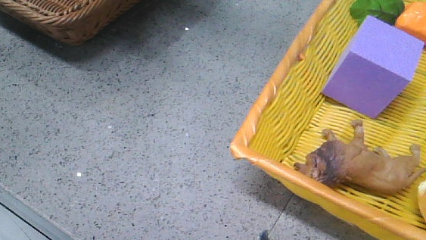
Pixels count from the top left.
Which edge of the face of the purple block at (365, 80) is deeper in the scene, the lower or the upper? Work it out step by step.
Normal (right, down, forward): (-0.44, 0.66, -0.61)
Result: Lower
